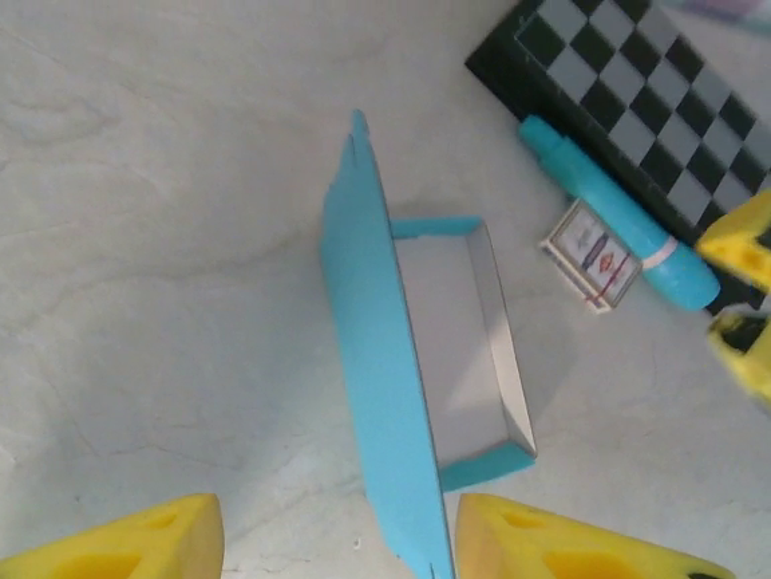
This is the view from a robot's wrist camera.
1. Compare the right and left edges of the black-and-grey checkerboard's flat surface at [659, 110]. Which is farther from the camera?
Right.
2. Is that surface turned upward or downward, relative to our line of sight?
Up.
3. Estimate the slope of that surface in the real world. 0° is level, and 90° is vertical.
0 degrees.
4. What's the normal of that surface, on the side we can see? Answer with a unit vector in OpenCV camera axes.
[0.38, -0.21, -0.90]
